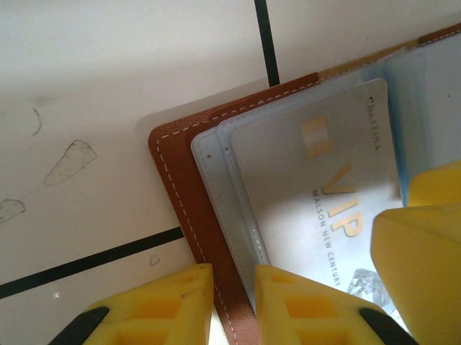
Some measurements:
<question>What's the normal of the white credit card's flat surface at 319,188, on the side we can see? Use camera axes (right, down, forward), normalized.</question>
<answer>(0.28, 0.17, -0.95)</answer>
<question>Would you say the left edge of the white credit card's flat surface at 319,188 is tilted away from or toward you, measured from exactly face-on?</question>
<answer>Toward me.</answer>
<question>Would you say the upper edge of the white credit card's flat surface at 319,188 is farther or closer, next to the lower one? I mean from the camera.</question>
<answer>Closer.</answer>
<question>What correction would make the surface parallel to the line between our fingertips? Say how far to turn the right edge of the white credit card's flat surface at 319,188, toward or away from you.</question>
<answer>Turn it toward me by 16 degrees.</answer>
